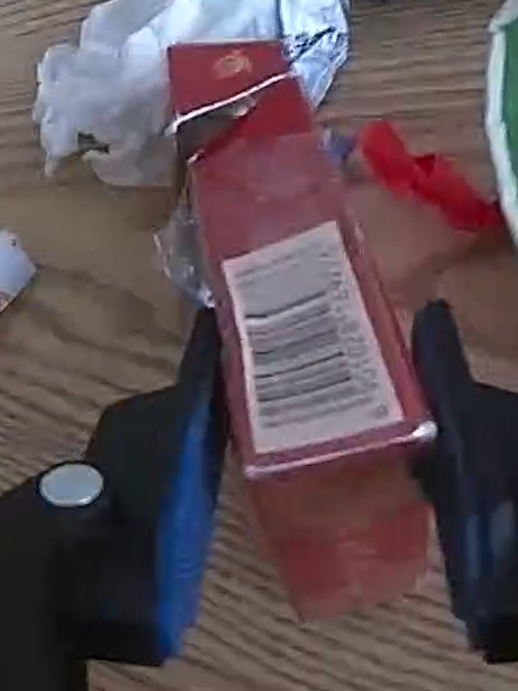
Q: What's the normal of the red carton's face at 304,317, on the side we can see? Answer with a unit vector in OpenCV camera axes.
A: x=-0.27, y=-0.60, z=-0.76
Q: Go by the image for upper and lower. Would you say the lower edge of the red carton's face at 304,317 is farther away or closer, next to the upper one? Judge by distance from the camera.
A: Closer.
